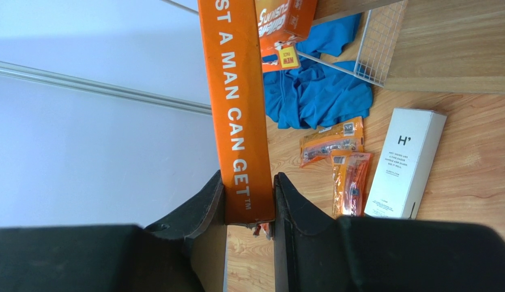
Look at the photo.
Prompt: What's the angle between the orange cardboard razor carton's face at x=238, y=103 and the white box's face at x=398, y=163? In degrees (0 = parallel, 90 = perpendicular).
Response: 64 degrees

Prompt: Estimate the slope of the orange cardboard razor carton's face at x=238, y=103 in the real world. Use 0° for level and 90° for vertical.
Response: 64 degrees

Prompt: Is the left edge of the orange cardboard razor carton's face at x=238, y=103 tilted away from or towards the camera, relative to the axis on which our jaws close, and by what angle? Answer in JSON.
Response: {"direction": "towards", "degrees": 1}

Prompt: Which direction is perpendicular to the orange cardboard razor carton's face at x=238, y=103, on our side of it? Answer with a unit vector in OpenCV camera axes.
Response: [0.02, 0.13, -0.99]

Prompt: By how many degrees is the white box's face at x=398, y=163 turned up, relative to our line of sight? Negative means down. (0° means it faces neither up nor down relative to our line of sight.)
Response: 7

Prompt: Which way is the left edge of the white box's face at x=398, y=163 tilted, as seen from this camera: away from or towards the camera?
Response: Away

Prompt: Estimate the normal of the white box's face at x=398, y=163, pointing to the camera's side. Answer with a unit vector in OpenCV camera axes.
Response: [-0.87, -0.15, -0.47]

